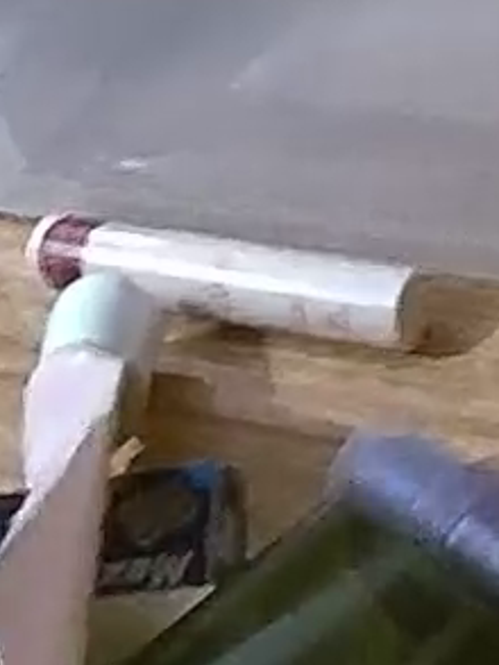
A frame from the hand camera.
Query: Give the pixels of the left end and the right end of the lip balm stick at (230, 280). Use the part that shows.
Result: (31, 233) and (429, 325)
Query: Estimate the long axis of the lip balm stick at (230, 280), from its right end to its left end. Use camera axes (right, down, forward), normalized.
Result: [-0.83, -0.20, 0.51]
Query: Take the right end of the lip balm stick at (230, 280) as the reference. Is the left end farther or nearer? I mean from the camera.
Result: farther
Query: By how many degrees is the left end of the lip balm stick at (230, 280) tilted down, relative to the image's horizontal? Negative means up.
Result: -13
